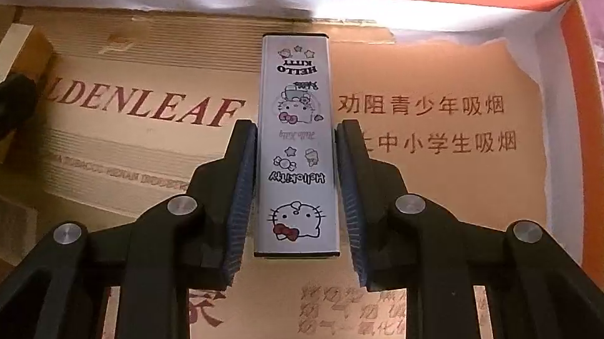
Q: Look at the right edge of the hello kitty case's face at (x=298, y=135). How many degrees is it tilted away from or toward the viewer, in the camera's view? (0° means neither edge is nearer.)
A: 0°.
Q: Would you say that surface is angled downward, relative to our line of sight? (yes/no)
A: No.
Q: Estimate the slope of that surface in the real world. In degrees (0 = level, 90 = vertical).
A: 5°.
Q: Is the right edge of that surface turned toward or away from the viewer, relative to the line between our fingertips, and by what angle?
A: 0°.
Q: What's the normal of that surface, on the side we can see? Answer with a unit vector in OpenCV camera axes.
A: [0.01, -0.22, -0.97]
